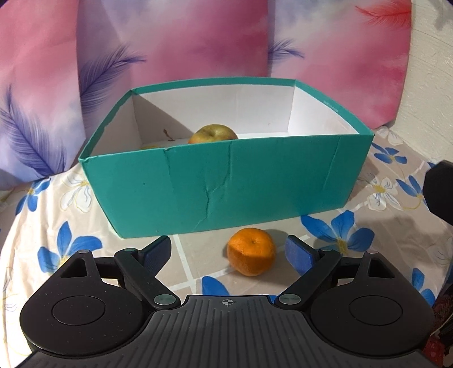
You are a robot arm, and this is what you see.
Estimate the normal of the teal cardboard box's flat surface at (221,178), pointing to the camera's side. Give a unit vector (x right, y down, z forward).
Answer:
(0.17, 0.67, -0.72)
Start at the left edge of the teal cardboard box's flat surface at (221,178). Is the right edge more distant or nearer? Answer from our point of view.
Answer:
more distant
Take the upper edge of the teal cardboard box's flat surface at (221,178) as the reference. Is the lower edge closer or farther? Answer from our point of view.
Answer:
farther
